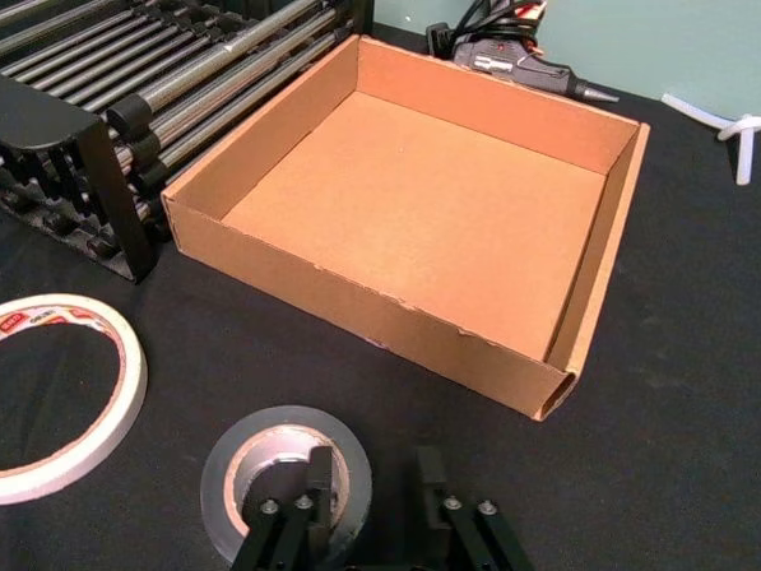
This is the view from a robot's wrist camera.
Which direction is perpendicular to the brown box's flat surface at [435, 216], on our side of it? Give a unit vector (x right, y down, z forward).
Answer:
x=0.09, y=-0.65, z=-0.76
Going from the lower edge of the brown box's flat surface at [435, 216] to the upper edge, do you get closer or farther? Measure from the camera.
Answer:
Farther.
